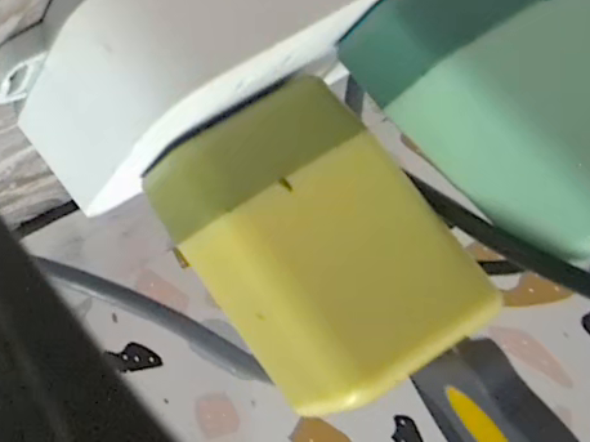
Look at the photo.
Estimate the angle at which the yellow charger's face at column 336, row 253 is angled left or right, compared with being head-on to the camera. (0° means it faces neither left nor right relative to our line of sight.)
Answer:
right by 23 degrees
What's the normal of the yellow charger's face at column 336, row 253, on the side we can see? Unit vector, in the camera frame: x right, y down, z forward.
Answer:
(0.35, -0.24, -0.90)
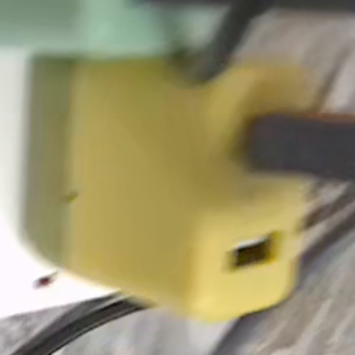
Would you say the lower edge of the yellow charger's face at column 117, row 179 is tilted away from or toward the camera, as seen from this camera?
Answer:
away from the camera
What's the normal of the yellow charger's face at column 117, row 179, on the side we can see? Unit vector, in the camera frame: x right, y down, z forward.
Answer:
(-0.64, 0.11, -0.76)
